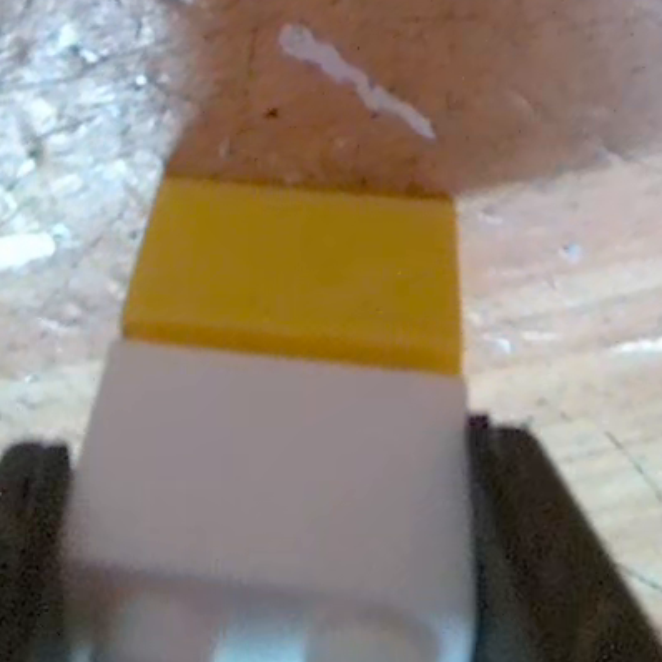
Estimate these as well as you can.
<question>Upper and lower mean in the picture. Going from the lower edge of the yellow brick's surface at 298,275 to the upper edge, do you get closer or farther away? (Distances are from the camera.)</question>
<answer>farther away</answer>
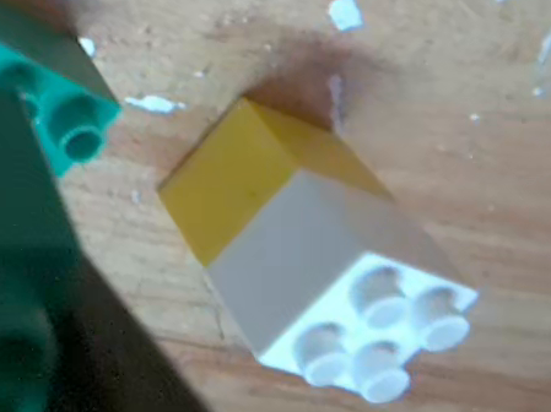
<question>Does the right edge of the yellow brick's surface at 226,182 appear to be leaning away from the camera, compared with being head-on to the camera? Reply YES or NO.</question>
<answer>NO</answer>
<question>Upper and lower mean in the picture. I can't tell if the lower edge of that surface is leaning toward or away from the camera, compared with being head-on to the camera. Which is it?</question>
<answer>toward the camera</answer>
